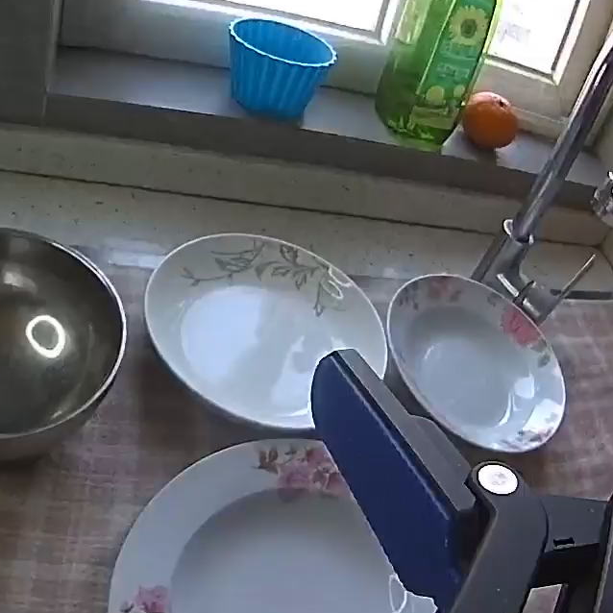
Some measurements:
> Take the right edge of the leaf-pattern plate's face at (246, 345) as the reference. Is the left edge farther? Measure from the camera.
nope
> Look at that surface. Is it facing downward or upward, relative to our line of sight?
up
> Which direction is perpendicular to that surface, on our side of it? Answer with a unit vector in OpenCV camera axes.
(0.35, -0.68, -0.64)
